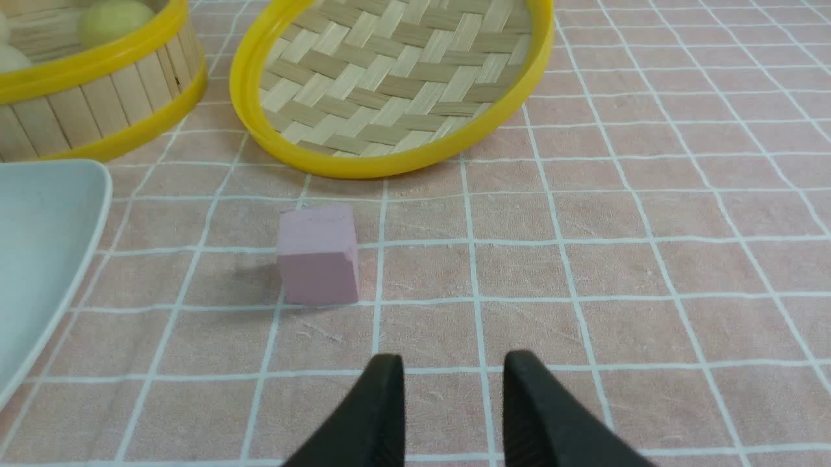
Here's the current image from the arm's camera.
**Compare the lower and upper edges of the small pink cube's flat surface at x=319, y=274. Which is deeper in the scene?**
lower

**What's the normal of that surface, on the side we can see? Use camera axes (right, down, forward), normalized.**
(0.00, 0.68, -0.74)

